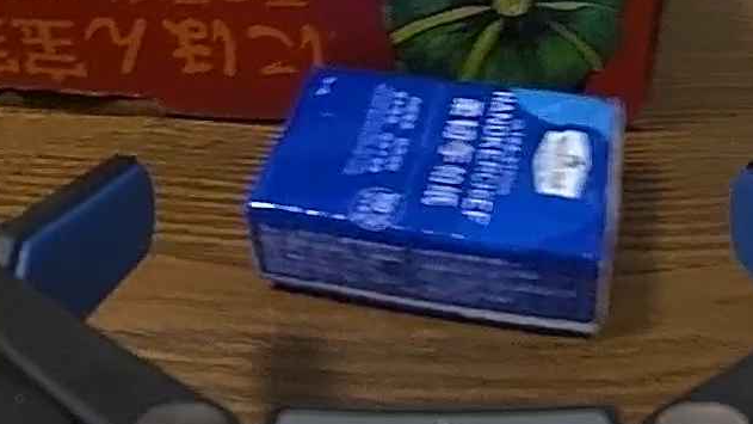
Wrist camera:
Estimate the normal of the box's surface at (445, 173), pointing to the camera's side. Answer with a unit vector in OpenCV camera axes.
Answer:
[-0.07, -0.68, -0.73]
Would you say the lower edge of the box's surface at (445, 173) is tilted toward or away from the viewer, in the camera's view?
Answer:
Toward.
